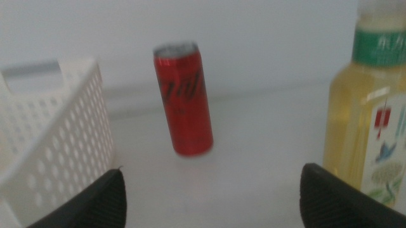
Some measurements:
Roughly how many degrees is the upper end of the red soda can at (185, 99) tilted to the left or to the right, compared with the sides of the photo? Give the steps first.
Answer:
Ends: upper (176, 42); lower (194, 155)
Result: 9 degrees to the left
